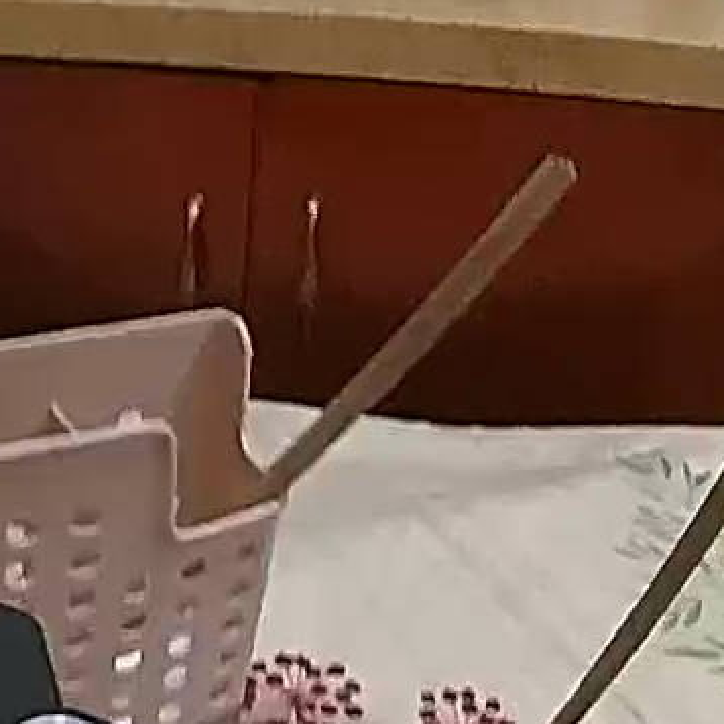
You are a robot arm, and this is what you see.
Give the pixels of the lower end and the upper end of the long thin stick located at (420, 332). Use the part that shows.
(260, 498) and (570, 159)

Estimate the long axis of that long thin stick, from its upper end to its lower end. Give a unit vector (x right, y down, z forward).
(-0.65, 0.67, 0.36)

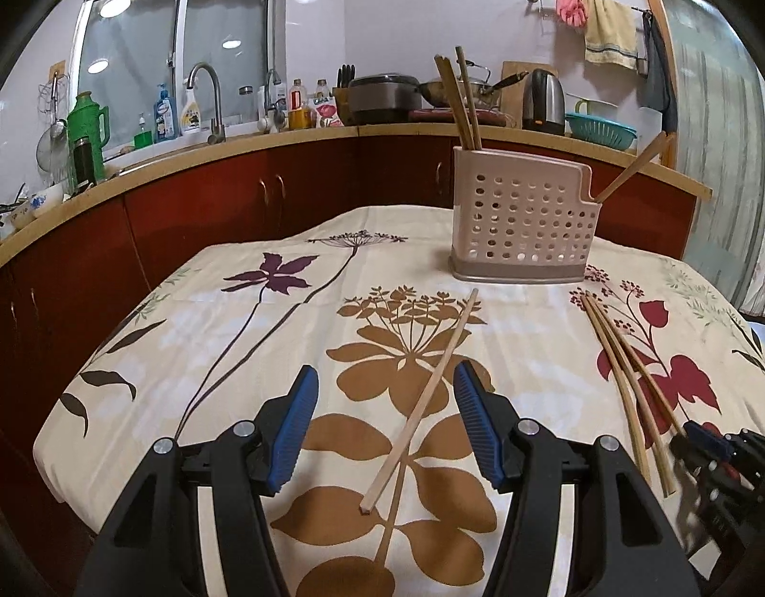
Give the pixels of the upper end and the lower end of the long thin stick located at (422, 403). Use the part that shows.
(475, 288) and (360, 512)

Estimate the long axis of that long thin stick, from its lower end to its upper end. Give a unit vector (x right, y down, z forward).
(0.45, -0.50, 0.74)

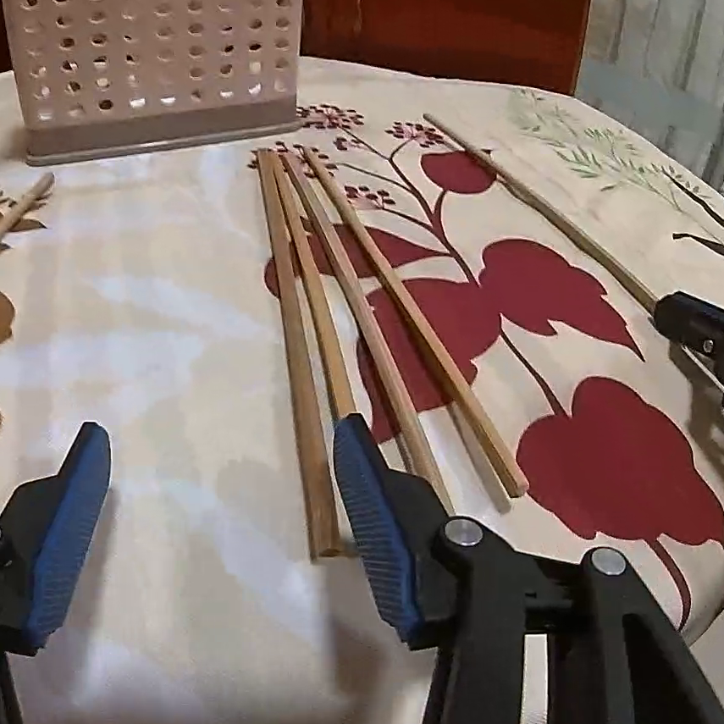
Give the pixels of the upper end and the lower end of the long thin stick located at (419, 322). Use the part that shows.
(304, 153) and (518, 498)

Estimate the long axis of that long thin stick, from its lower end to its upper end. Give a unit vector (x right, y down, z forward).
(-0.34, -0.71, 0.62)

